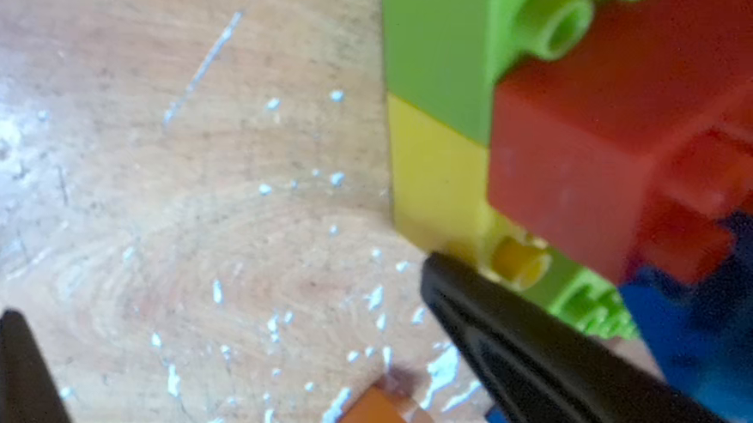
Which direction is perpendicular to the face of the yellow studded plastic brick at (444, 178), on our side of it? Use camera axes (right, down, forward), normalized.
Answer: [-0.59, 0.67, -0.44]
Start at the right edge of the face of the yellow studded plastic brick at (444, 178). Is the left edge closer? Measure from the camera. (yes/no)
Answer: No
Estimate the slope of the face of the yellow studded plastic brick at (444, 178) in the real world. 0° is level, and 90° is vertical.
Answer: 82°
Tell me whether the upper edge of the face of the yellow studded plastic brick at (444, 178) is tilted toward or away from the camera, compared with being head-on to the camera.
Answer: Toward
